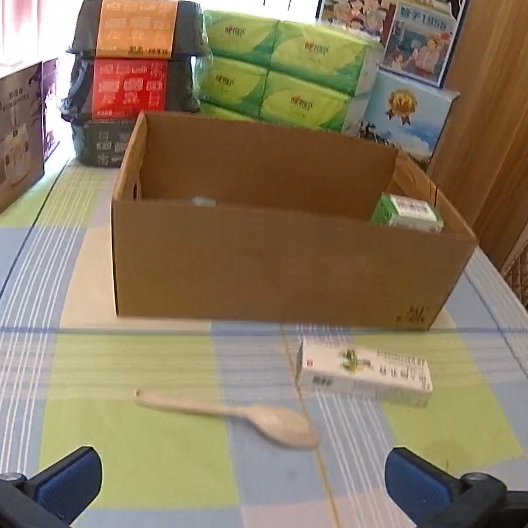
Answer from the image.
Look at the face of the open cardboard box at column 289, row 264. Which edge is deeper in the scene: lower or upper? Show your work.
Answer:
Normal (right, down, forward): (0.13, 0.64, -0.76)
Result: Lower
